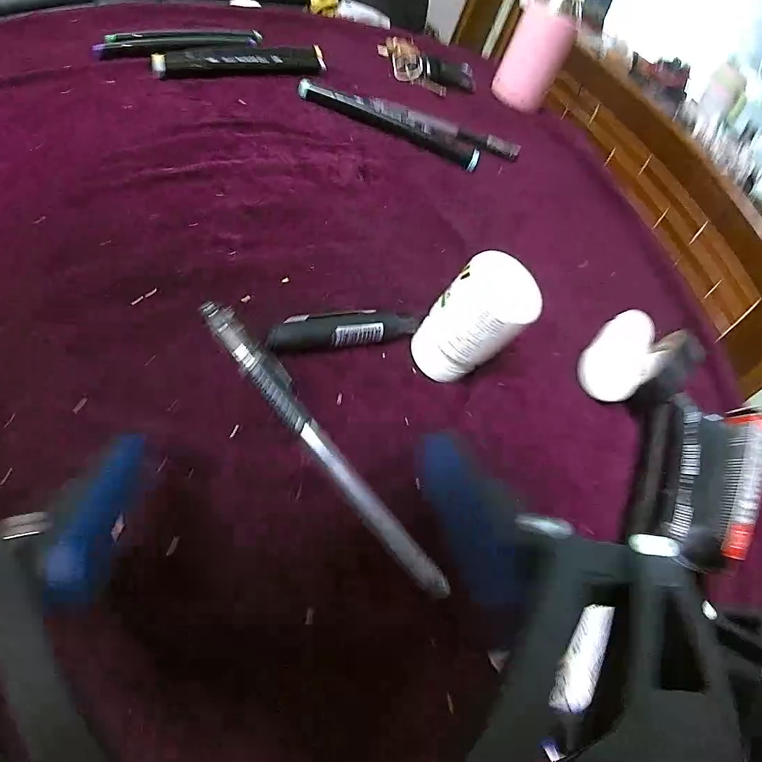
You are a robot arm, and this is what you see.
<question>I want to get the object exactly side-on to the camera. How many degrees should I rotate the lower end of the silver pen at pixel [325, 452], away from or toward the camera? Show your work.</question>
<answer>Ends: lower [445, 598]; upper [209, 300]
Axis, upper to lower (right, down, forward): (0.64, 0.77, -0.06)
Result: turn it away from the camera by 1°</answer>
